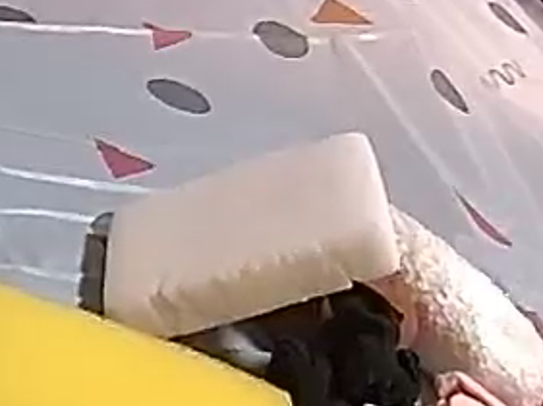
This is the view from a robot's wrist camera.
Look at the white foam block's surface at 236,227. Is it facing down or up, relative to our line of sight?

Up

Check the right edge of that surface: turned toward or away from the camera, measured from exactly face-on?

Toward the camera

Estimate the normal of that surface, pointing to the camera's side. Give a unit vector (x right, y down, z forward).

(-0.32, -0.77, -0.56)

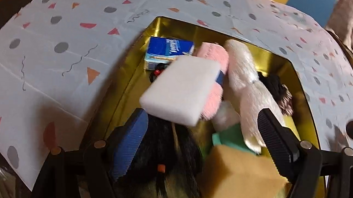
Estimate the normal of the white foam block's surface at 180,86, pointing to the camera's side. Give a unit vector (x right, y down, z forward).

(0.06, -0.67, -0.74)

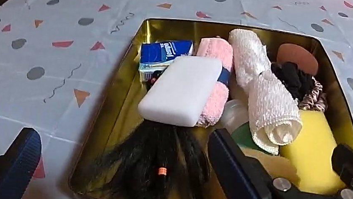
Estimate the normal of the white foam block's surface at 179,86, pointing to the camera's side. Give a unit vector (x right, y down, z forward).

(-0.09, -0.76, -0.64)

